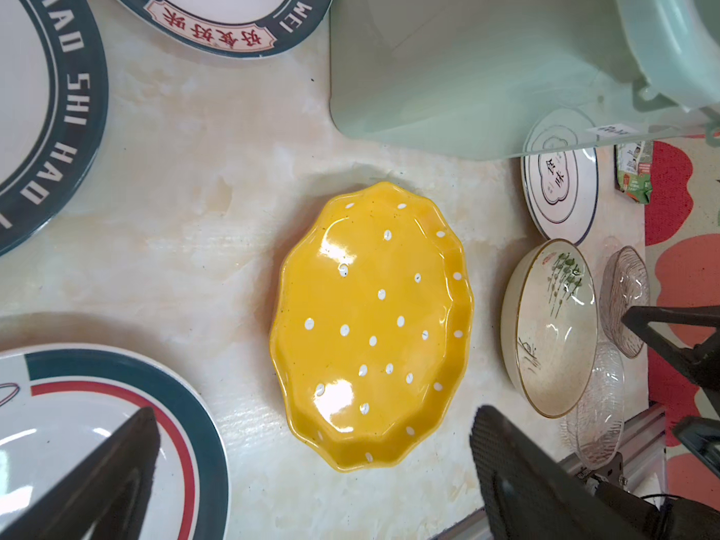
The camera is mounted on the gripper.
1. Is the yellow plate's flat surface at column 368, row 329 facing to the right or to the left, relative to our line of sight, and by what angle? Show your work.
Normal (right, down, forward): (0.61, 0.06, -0.79)
Result: right by 40°
